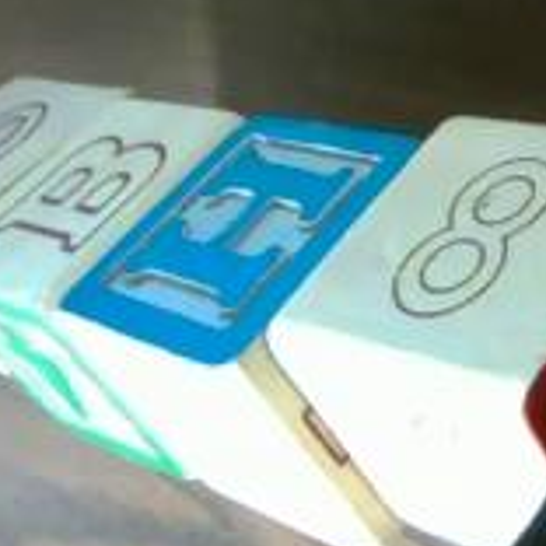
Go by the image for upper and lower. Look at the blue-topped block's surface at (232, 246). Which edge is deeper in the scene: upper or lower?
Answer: the upper edge
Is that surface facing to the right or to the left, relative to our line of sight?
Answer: to the left
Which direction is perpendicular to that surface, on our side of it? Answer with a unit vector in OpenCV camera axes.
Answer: (-0.52, -0.63, -0.58)
